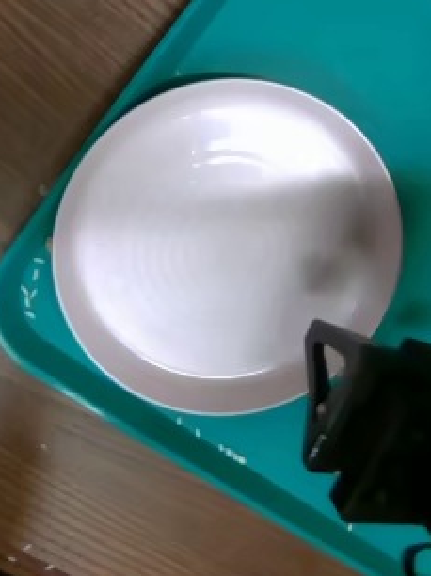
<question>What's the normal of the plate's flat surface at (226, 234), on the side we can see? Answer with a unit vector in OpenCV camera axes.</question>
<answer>[0.13, 0.36, -0.93]</answer>
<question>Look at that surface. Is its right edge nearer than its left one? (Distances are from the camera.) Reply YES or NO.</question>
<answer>NO</answer>
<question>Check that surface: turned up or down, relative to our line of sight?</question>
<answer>down</answer>
